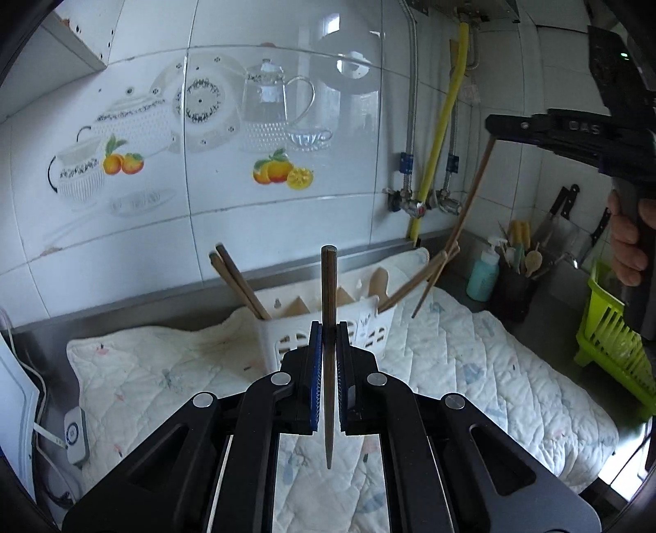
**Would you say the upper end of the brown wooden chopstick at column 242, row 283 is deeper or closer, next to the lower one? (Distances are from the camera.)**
closer

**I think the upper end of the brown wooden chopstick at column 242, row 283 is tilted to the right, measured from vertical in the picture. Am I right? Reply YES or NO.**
NO

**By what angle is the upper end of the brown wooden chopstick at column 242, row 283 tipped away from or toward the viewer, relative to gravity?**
7 degrees toward the viewer

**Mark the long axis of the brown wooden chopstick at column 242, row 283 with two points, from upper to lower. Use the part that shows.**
column 217, row 244 and column 268, row 320

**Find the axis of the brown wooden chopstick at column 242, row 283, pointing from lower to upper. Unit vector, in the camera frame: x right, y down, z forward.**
(-0.26, -0.72, -0.64)

